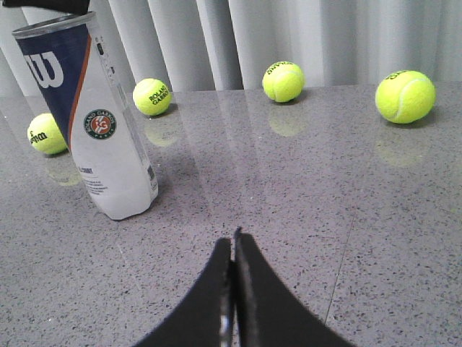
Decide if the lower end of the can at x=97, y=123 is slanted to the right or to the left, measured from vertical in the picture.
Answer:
to the right
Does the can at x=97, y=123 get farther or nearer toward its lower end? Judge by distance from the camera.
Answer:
farther
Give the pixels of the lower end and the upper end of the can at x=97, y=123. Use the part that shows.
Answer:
x=137, y=214 and x=51, y=19
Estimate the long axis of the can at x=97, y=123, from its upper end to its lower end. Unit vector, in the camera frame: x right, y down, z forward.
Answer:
(0.18, 0.80, 0.57)
